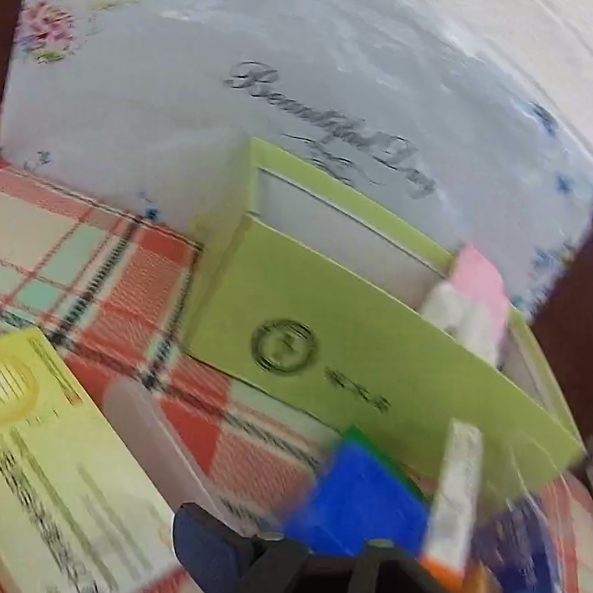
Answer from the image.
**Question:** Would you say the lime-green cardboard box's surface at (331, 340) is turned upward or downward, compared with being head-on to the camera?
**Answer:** down

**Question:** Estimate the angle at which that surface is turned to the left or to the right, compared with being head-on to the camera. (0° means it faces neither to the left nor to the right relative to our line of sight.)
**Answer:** right by 3 degrees

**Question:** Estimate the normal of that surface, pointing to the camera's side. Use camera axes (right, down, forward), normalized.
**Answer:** (0.00, 0.52, -0.85)

